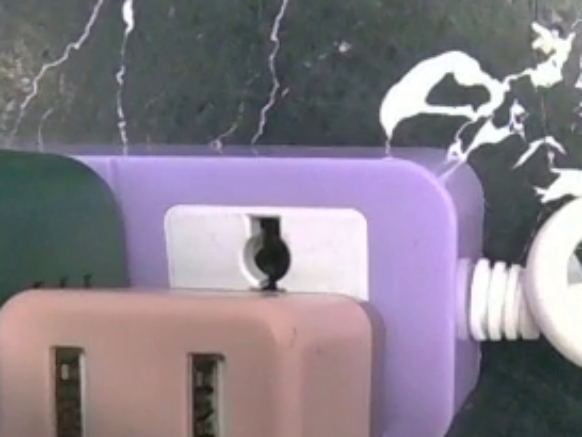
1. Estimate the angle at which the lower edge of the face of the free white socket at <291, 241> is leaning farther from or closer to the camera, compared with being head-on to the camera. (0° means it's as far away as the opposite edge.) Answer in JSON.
{"direction": "farther", "degrees": 7}
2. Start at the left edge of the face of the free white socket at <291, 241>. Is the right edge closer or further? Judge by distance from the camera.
closer
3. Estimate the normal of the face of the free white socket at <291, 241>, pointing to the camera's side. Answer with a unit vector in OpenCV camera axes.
x=-0.30, y=0.09, z=-0.95
